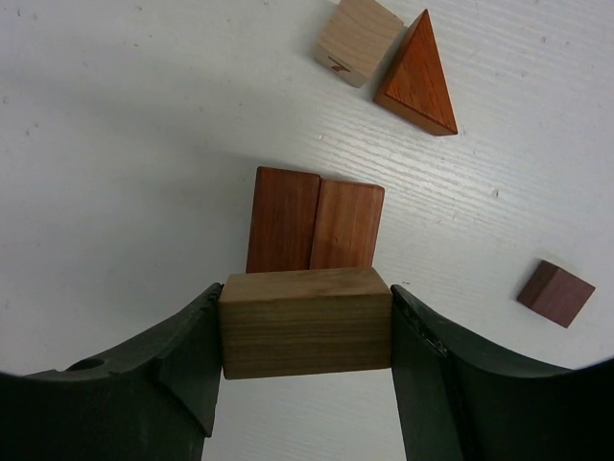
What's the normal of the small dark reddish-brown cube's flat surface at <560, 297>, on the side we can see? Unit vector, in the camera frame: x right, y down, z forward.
x=-0.01, y=0.20, z=-0.98
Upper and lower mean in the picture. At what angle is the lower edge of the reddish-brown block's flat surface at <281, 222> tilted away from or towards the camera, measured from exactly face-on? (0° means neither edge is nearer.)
9° away
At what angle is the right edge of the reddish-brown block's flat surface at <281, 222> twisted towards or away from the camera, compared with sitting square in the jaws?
1° away
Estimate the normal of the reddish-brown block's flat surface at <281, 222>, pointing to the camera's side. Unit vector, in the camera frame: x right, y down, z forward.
x=0.02, y=0.18, z=-0.98
